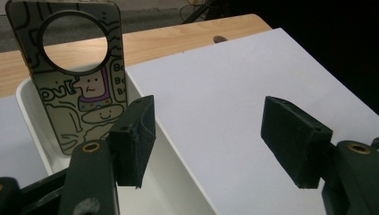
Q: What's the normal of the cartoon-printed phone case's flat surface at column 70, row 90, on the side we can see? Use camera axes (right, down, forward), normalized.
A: (0.51, 0.56, -0.66)
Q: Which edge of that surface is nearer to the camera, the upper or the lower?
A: the upper edge
